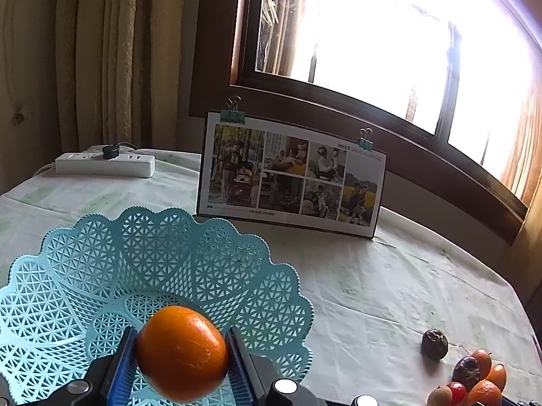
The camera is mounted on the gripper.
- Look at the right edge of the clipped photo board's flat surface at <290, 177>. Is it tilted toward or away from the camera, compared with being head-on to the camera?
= Away from the camera.
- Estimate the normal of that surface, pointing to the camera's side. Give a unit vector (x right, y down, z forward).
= (0.29, 0.15, -0.94)
